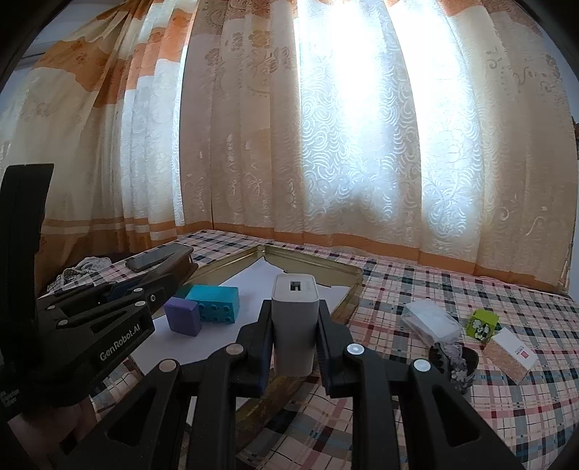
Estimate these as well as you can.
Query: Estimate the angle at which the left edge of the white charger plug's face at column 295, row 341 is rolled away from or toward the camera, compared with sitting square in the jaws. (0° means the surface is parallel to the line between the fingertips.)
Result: away from the camera by 1°
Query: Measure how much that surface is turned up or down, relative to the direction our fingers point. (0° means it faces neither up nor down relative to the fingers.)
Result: up by 2°
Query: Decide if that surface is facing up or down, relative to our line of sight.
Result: down
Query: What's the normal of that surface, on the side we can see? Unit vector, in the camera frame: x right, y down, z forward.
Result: x=-0.02, y=0.16, z=-0.99
